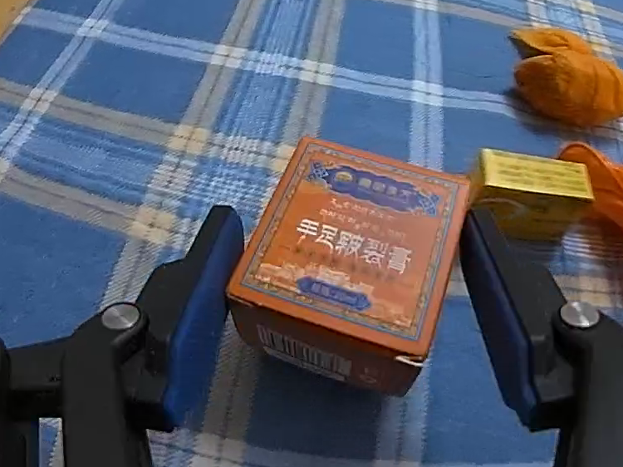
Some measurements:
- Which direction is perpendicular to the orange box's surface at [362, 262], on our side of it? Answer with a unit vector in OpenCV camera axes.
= (0.00, -0.47, -0.88)
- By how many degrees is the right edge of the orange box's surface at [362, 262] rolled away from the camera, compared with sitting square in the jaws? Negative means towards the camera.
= 3
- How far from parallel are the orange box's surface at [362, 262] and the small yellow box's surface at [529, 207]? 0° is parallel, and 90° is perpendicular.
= 82°
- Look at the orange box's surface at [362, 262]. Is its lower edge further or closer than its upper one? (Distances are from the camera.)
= closer
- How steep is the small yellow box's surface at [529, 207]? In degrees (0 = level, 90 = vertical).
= 83°
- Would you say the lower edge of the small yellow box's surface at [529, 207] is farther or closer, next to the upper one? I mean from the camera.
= farther
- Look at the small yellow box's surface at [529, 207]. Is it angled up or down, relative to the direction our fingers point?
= down
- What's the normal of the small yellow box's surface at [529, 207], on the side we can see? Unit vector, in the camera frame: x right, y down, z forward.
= (-0.13, 0.80, -0.59)
